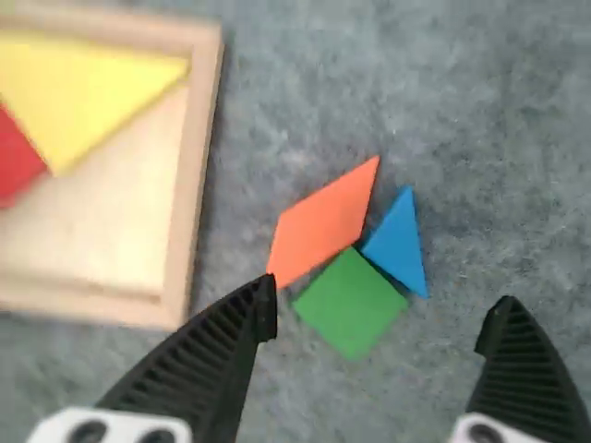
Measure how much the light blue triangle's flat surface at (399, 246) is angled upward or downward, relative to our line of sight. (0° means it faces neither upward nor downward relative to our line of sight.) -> Downward by 6 degrees
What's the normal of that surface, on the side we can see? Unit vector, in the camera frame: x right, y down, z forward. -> (-0.01, 0.03, -1.00)
